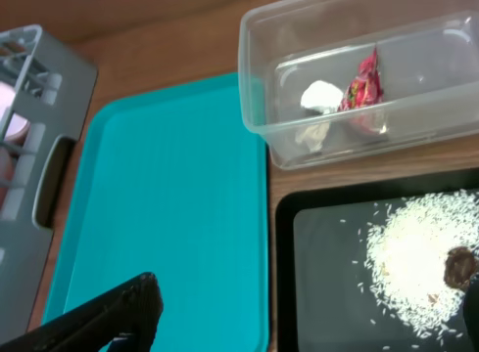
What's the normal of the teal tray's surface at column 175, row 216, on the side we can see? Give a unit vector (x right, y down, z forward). [-0.40, -0.37, -0.83]
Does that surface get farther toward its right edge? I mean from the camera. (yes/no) no
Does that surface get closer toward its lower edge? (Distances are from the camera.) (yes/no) yes
